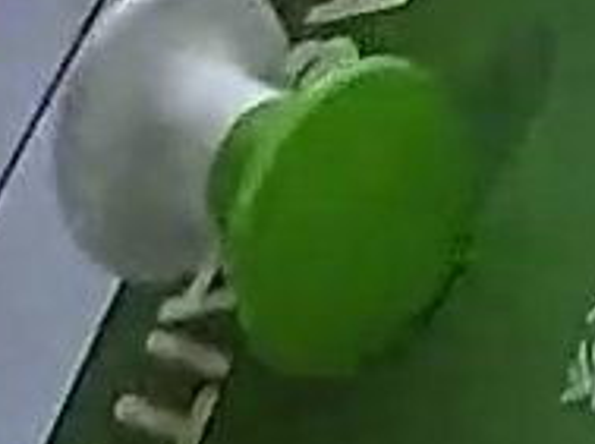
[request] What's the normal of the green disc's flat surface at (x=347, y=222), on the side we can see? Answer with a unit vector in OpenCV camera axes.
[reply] [0.62, 0.38, -0.68]
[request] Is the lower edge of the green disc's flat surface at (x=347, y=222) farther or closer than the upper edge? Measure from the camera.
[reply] Farther.
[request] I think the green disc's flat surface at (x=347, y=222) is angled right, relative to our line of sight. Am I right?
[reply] Yes.
